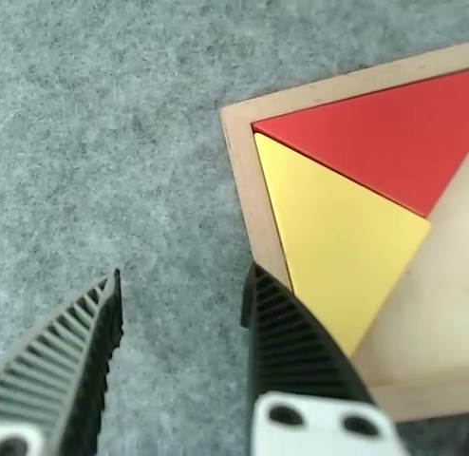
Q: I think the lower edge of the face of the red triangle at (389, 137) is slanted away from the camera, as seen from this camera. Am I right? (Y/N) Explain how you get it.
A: Normal (right, down, forward): x=-0.05, y=-0.24, z=-0.97
Result: N
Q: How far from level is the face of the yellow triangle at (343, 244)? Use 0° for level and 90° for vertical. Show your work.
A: Normal (right, down, forward): x=-0.09, y=-0.21, z=-0.97
Up: x=-0.04, y=-0.23, z=-0.97
Result: 3°
